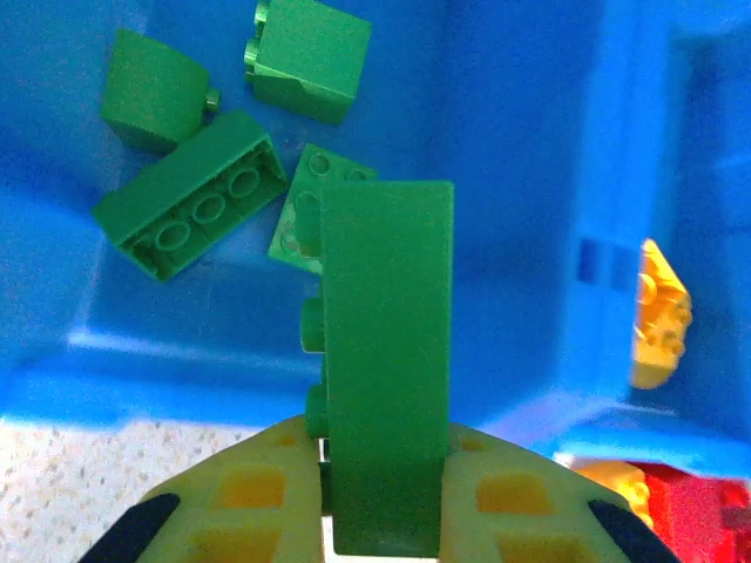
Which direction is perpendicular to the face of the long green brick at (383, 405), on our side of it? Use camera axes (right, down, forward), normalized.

(-0.01, 0.18, -0.98)

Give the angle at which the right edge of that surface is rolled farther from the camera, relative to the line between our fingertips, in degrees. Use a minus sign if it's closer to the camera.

0

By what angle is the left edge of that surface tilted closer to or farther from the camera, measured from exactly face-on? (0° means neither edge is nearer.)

0 degrees

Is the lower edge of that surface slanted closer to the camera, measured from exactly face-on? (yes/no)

no

